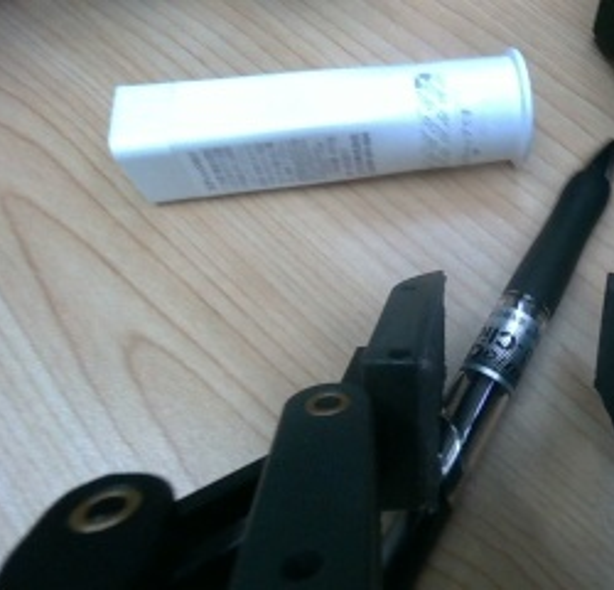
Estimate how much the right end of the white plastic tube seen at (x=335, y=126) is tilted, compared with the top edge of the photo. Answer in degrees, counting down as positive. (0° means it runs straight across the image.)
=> -6
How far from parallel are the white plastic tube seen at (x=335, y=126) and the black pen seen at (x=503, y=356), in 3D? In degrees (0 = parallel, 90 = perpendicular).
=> 55°
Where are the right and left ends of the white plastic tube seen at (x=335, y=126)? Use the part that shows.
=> (x=532, y=107) and (x=110, y=148)
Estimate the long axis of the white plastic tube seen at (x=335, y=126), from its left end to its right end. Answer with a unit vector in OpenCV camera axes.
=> x=0.97, y=-0.13, z=-0.20
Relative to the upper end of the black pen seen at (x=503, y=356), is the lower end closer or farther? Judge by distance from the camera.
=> Closer
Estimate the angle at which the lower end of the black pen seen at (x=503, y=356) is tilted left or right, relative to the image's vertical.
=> Left by 26°
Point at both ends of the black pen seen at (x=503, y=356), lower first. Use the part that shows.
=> (x=389, y=587) and (x=609, y=138)
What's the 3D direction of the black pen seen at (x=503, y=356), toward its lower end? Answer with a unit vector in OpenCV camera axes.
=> x=-0.54, y=0.81, z=-0.24
